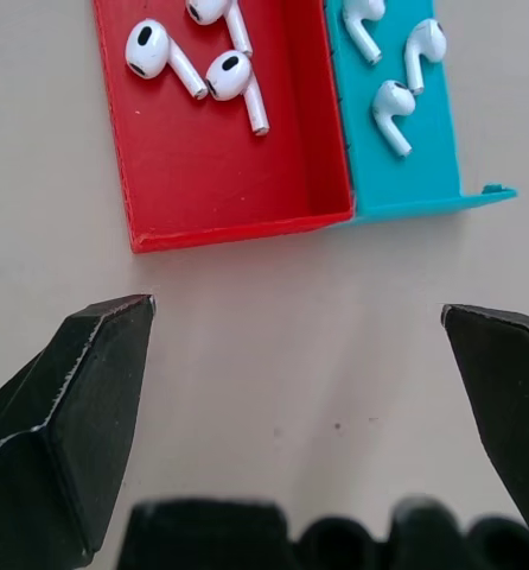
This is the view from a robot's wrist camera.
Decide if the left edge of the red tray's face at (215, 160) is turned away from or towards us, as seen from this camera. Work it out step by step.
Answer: Normal (right, down, forward): (0.32, -0.04, -0.95)
Result: Towards.
